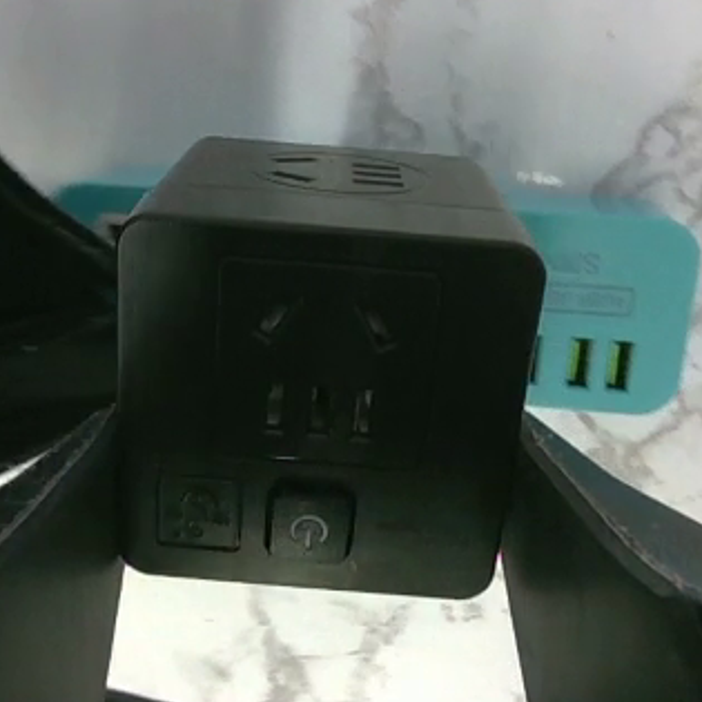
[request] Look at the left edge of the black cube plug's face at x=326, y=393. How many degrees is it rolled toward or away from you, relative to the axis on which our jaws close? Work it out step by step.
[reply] Normal (right, down, forward): [-0.01, 0.32, -0.95]
Line between the fingertips: [1.00, -0.01, 0.03]
Result: 3 deg away
